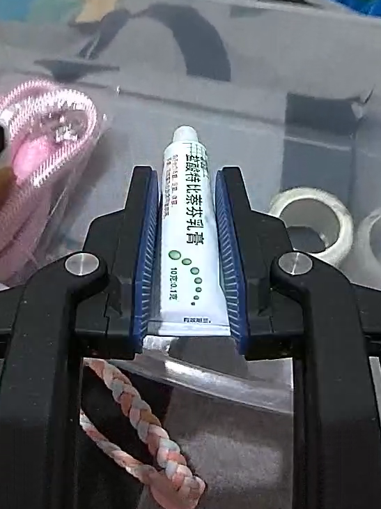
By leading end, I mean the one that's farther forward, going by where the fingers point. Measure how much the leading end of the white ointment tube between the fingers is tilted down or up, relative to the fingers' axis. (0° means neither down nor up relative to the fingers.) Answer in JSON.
{"direction": "up", "degrees": 13}
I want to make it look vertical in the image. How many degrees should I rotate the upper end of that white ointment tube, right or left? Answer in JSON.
{"turn": "right", "degrees": 2}
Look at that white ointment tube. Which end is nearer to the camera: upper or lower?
The lower end.
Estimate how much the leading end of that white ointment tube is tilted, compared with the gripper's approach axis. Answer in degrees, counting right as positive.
0
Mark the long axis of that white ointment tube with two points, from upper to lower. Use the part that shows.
x=184, y=127 and x=190, y=337
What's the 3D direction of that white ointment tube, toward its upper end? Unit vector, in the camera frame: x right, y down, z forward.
[-0.03, -0.79, 0.62]
